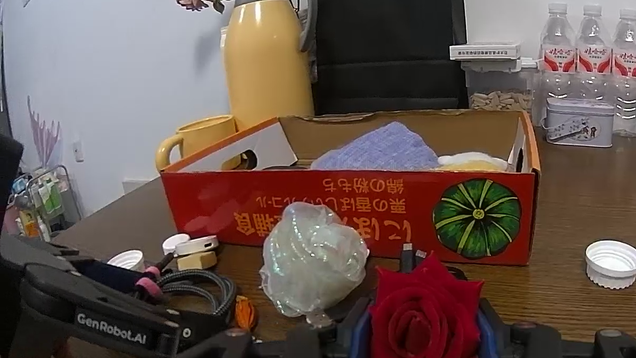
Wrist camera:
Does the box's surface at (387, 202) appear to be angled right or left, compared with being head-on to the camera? left
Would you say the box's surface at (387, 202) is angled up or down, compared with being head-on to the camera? down
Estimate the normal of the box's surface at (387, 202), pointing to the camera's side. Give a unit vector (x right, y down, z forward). [-0.42, 0.38, -0.82]
